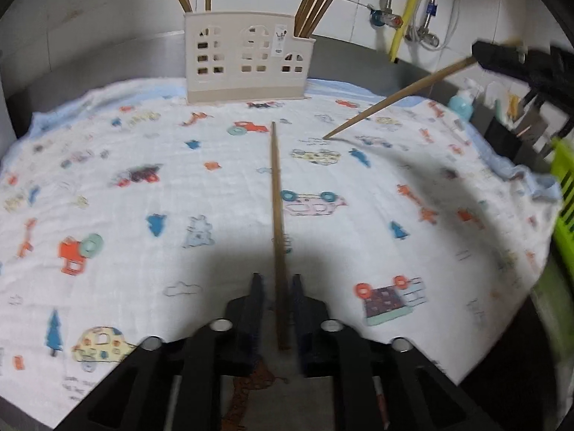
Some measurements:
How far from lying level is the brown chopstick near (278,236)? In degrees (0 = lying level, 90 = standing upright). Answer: 0 degrees
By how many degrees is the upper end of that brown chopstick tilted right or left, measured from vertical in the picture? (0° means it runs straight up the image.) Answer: Left by 3 degrees
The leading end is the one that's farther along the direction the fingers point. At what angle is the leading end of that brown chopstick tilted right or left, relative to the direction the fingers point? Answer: Left by 2 degrees
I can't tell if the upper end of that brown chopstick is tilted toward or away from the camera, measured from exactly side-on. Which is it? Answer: Away from the camera
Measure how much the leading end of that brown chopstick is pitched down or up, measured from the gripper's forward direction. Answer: Up by 34 degrees
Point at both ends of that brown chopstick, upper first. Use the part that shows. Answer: (273,121) and (284,350)
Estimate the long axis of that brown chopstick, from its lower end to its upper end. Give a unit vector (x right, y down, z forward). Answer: [-0.06, -0.74, 0.67]
